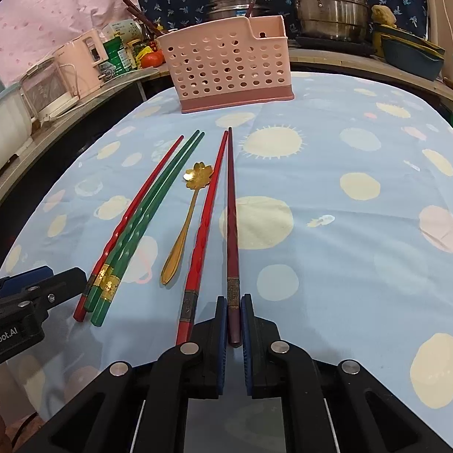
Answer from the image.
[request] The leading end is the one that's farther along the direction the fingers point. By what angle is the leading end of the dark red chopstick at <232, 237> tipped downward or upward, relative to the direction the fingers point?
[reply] 39° upward
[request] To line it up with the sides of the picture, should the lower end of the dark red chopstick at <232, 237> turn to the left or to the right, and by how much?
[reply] turn it 1° to the left
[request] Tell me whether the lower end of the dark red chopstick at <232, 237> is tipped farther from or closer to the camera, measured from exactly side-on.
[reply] closer to the camera
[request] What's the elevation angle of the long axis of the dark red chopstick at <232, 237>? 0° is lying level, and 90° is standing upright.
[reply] 1°
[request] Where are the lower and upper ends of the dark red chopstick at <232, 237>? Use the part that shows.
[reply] <234, 347> and <229, 127>
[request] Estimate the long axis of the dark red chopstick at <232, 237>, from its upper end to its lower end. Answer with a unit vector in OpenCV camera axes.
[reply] x=0.00, y=0.75, z=-0.66
